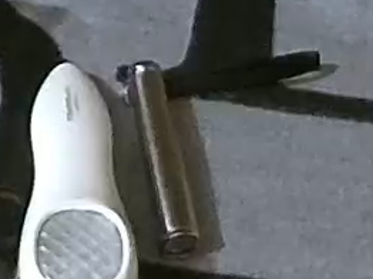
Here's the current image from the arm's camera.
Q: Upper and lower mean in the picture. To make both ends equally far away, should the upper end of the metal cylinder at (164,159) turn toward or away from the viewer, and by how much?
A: Turn it toward the viewer by 42°
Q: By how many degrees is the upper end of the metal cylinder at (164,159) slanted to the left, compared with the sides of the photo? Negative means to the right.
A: 13
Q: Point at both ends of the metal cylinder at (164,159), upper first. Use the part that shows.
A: (141,61) and (188,257)
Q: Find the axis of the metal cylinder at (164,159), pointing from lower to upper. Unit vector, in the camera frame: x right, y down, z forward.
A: (-0.20, -0.72, 0.67)
